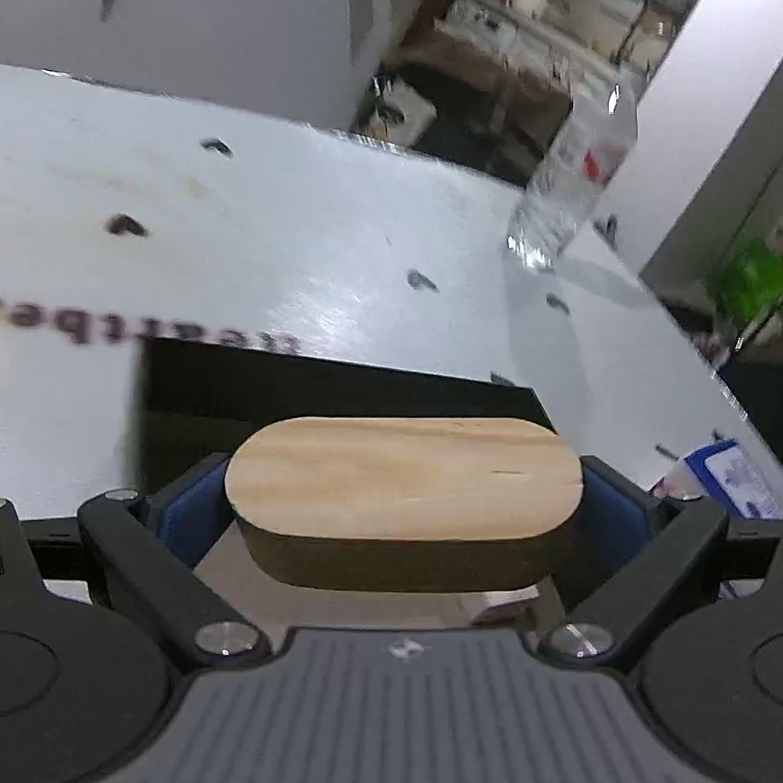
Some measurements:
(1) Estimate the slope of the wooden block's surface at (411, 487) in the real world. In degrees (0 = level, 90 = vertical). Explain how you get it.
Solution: Normal (right, down, forward): [-0.04, -0.80, -0.59]
Up: [0.41, -0.66, -0.63]
Result: 27 degrees
